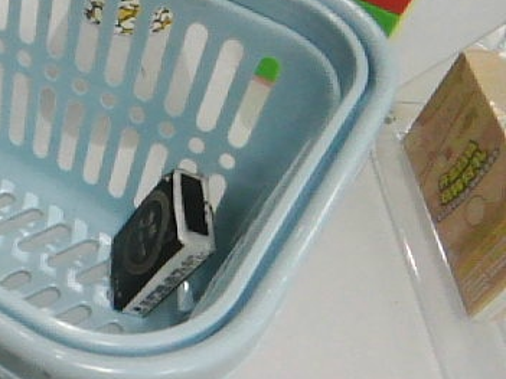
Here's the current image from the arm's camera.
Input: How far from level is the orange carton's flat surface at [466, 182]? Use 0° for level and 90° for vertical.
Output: 90°
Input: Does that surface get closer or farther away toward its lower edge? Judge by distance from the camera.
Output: Closer
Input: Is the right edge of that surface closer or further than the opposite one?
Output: Closer
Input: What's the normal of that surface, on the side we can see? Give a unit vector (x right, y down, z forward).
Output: [-0.94, -0.07, -0.34]
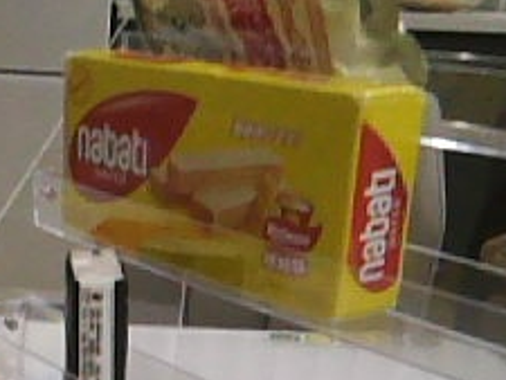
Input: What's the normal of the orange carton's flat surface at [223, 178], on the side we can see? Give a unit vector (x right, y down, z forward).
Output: [-0.70, 0.08, -0.71]
